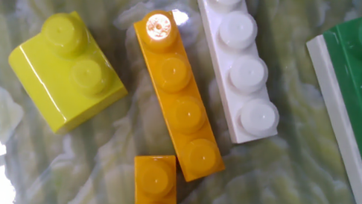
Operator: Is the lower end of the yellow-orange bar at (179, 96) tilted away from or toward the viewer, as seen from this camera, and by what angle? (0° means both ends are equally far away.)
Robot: 3° toward
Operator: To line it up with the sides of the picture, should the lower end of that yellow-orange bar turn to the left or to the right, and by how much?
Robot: turn it 18° left
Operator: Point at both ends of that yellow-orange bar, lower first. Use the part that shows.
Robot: (205, 176) and (153, 11)
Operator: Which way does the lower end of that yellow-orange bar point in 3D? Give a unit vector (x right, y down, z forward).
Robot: (0.30, 0.95, -0.03)
